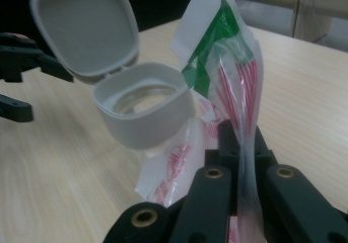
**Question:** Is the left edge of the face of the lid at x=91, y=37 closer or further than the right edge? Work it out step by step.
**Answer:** Normal (right, down, forward): [0.65, 0.37, -0.66]
Result: closer

